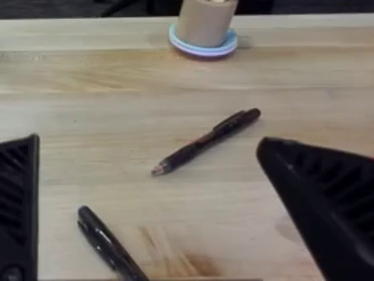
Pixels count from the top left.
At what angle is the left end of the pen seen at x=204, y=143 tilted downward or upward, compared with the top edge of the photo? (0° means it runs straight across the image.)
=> 32° down.
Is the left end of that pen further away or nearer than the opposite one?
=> Nearer.
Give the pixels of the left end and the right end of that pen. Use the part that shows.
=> x=153, y=175 and x=257, y=109
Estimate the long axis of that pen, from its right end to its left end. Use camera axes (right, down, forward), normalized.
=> (-0.62, 0.40, -0.67)
